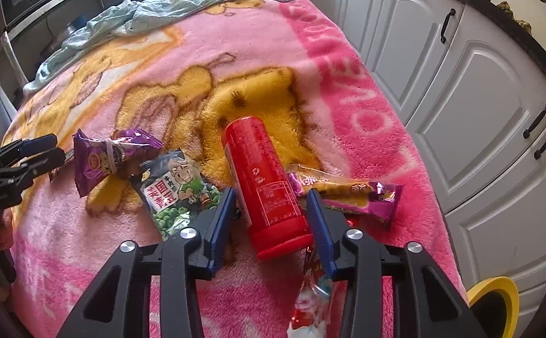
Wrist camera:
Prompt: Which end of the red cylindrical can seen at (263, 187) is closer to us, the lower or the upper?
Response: The lower end

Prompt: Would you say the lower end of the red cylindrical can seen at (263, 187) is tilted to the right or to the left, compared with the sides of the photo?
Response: To the right

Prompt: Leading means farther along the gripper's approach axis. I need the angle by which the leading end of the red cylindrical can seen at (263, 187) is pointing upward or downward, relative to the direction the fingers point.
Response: Upward by 40 degrees

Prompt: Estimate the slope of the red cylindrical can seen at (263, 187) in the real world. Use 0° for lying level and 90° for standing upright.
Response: 0 degrees

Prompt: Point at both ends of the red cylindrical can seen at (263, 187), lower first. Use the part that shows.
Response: (288, 255) and (239, 118)

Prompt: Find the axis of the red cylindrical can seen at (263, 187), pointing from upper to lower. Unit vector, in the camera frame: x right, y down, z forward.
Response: x=0.33, y=0.83, z=-0.44

